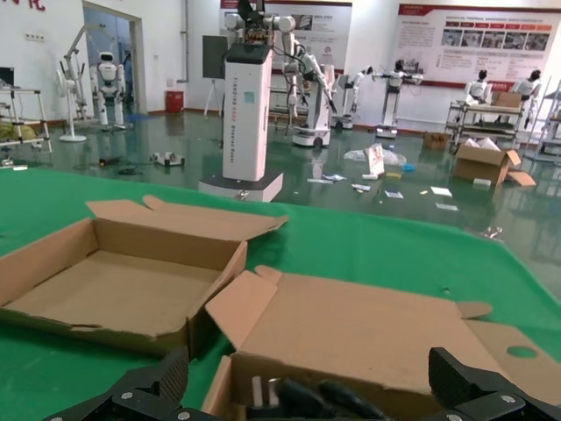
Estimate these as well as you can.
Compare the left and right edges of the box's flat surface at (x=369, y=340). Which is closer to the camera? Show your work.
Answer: Normal (right, down, forward): (0.10, -0.98, -0.16)
Result: The left edge.
